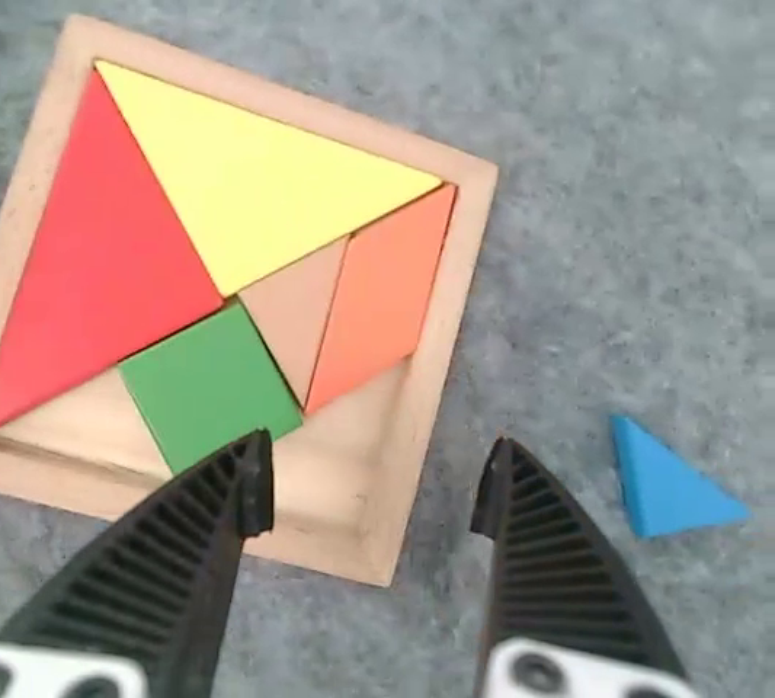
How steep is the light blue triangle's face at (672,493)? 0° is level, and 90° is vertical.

1 deg.

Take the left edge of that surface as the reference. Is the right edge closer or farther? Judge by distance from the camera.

Farther.

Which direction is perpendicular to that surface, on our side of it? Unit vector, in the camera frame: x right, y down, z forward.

x=0.27, y=-0.07, z=-0.96

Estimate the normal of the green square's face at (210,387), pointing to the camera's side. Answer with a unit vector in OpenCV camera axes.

x=0.22, y=-0.10, z=-0.97

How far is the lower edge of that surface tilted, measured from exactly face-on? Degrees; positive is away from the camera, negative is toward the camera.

-3

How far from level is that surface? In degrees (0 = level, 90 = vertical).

4 deg.

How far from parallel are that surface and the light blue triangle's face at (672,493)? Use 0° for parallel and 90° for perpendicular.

3 deg.

